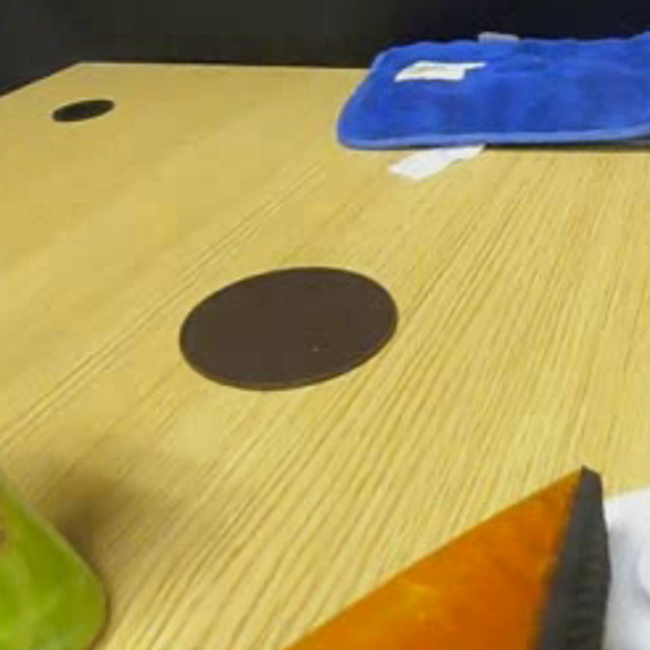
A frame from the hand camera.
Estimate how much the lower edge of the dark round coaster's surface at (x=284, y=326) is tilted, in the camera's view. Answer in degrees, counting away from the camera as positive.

-57

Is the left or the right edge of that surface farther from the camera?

the left edge

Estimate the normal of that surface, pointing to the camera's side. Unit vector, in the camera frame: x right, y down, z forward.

x=-0.18, y=-0.82, z=-0.54

